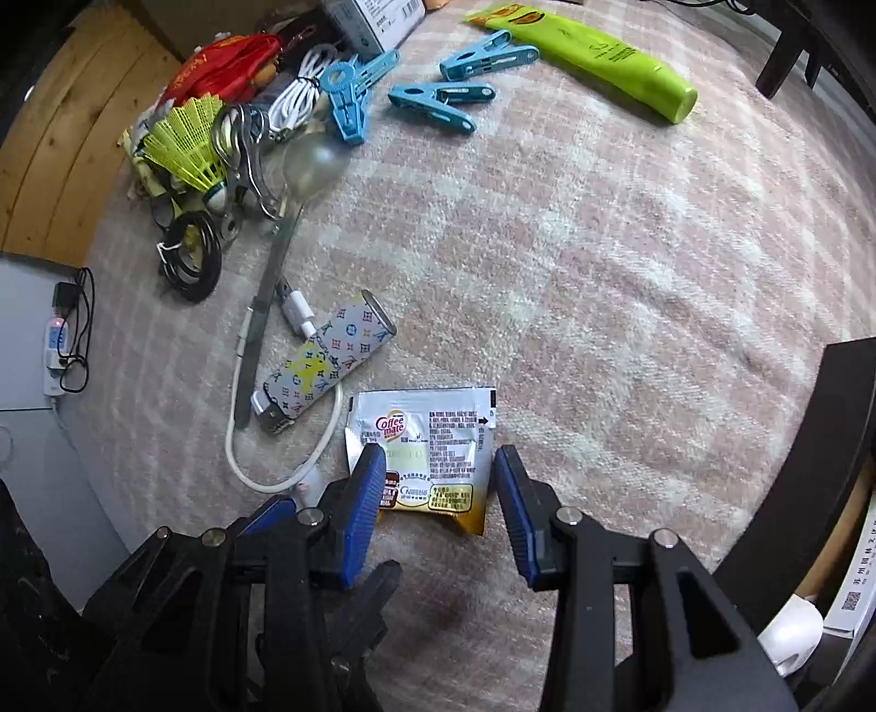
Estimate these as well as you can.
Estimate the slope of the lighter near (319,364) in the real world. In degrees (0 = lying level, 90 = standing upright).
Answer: 0°
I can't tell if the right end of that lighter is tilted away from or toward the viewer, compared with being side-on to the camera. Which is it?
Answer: toward
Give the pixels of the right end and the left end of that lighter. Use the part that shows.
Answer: (383,307) and (258,423)
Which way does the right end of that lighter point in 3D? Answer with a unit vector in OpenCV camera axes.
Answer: x=0.78, y=-0.61, z=-0.16
